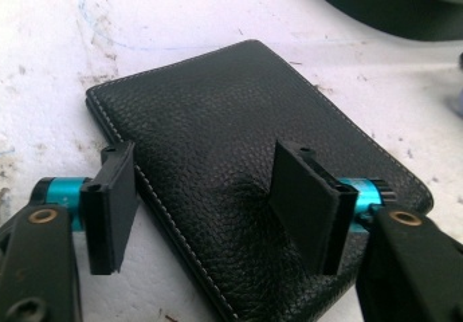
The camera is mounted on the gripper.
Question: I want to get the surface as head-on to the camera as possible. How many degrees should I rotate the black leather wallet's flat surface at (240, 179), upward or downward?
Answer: turn it down by 28°

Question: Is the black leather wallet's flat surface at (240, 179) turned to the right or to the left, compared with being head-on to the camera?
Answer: right

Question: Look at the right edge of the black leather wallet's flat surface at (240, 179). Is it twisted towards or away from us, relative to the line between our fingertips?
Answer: away

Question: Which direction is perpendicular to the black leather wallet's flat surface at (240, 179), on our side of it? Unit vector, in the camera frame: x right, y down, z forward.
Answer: [0.32, -0.50, -0.81]

